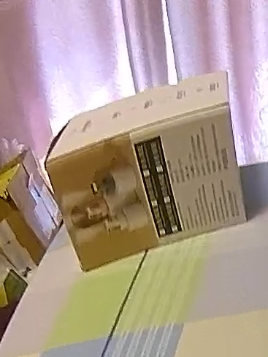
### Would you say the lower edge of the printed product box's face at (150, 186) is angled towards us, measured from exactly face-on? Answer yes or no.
No.

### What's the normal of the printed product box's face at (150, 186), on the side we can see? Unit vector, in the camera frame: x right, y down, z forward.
(-0.07, 0.42, -0.91)

